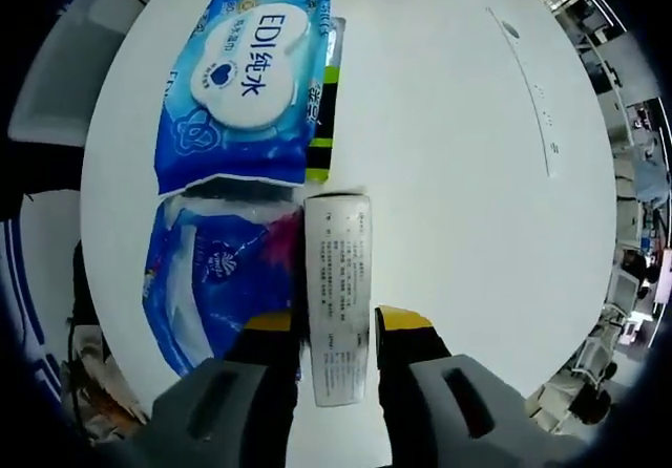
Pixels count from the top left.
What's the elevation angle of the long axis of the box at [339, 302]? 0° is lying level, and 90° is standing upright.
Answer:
8°
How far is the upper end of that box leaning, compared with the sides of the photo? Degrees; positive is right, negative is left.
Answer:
0
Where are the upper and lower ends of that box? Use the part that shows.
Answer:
[338, 194] and [339, 407]
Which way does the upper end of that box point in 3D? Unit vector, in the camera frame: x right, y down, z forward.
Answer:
x=-0.01, y=-1.00, z=0.04
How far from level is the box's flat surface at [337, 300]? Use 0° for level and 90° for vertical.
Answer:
9°
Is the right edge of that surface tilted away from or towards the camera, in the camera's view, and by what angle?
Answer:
away from the camera by 8°
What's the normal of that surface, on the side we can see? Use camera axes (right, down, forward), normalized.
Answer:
x=0.12, y=-0.05, z=-0.99
